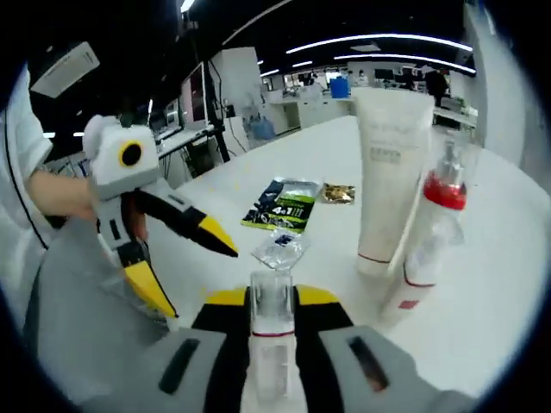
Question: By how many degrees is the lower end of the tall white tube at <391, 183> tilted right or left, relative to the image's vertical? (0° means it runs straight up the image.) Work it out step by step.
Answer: Ends: lower <367, 274>; upper <395, 89>
Result: left by 9°

